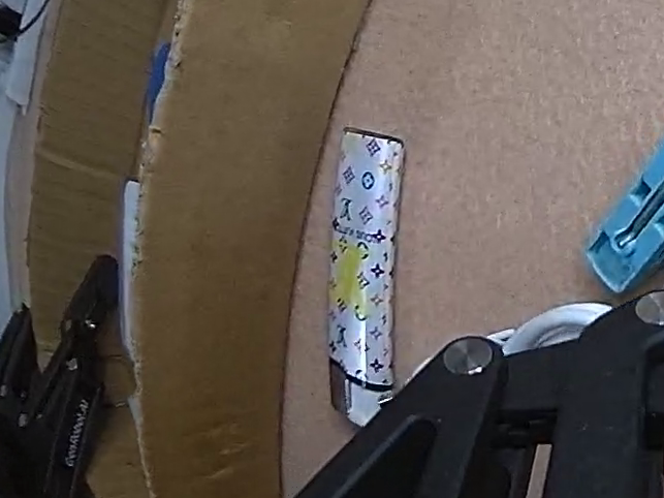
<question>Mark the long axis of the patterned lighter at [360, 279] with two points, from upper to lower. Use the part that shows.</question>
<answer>[373, 133] and [363, 425]</answer>
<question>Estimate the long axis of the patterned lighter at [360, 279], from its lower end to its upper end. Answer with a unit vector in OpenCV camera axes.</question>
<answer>[0.12, -0.98, -0.17]</answer>
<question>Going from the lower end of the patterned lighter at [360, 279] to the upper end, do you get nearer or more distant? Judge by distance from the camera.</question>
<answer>nearer</answer>
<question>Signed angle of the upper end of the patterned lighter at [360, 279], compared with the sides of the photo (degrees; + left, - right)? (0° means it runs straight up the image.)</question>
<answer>-2</answer>
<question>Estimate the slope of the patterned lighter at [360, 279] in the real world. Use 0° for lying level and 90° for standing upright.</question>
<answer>1 deg</answer>
